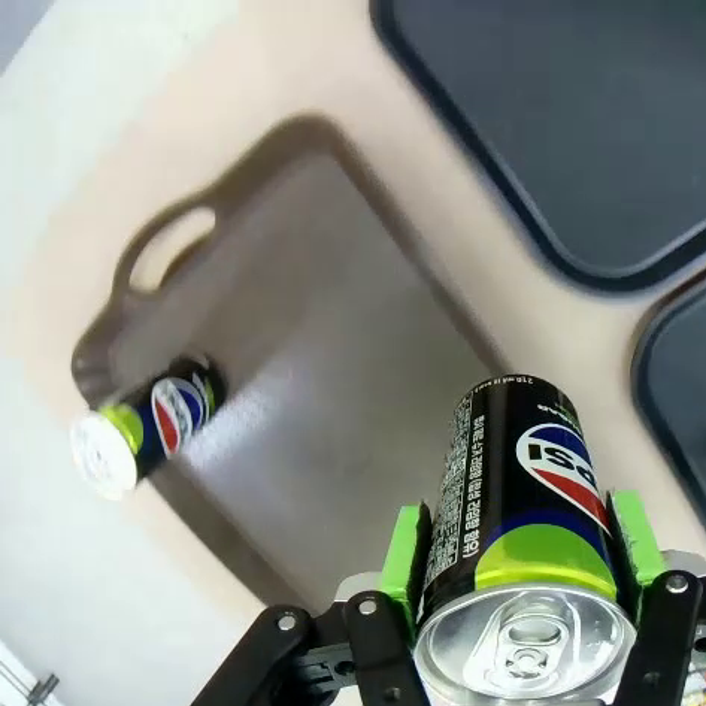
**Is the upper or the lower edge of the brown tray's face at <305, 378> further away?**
The lower edge

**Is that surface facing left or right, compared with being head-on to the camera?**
Left

